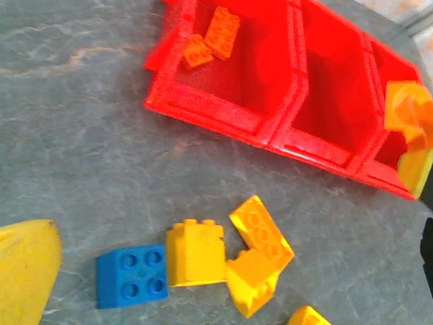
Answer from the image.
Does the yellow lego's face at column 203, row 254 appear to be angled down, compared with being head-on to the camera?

No

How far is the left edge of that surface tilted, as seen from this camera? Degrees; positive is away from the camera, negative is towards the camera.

-30

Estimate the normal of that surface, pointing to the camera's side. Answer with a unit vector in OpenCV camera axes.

x=0.52, y=-0.31, z=-0.79

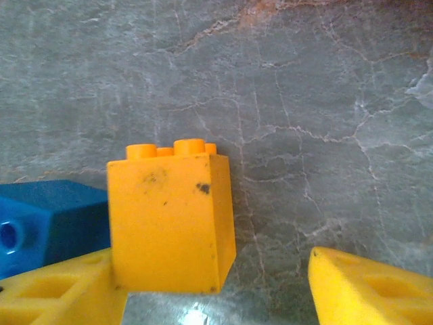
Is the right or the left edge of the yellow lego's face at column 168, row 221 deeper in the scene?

Left

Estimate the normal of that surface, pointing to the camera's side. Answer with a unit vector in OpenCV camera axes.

x=-0.21, y=-0.02, z=-0.98

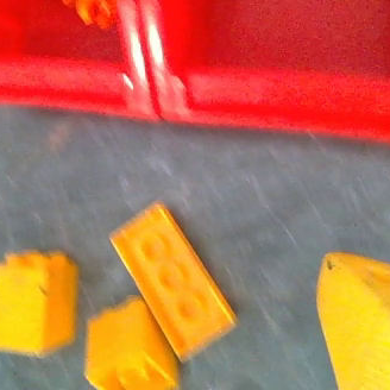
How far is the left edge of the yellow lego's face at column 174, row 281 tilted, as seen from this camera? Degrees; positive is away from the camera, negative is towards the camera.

16

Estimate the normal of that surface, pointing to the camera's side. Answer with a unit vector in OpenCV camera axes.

x=-0.24, y=-0.05, z=-0.97

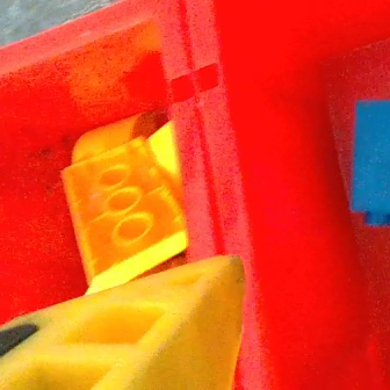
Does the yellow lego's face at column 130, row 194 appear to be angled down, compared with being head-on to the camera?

No

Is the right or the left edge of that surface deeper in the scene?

Left

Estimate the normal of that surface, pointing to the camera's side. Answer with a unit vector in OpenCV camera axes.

x=-0.34, y=-0.61, z=-0.72

